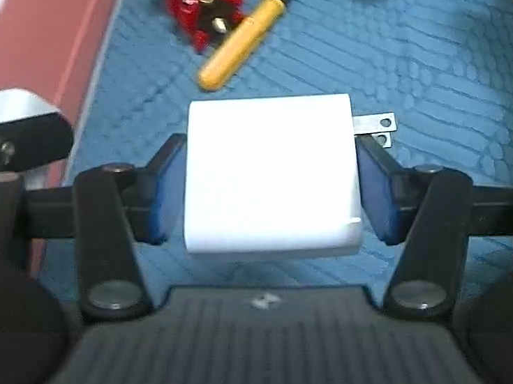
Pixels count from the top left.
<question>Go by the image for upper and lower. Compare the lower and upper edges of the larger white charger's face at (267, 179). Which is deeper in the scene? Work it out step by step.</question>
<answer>Normal (right, down, forward): [-0.08, -0.34, -0.94]
Result: the upper edge</answer>
